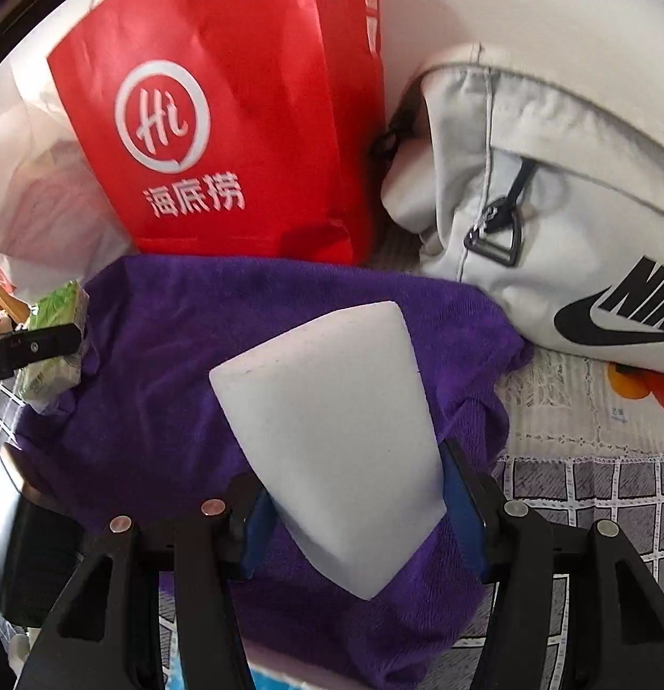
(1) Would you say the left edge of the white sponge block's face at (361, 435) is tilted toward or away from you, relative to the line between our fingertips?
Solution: toward
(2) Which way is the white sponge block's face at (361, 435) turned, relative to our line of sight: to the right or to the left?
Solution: right
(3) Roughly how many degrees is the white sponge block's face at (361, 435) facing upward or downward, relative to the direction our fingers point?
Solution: up by 14°
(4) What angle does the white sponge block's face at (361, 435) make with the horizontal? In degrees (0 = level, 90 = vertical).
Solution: 47°
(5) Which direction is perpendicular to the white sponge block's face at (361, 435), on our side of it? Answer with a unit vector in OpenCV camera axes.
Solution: x=0.43, y=-0.03, z=-0.90
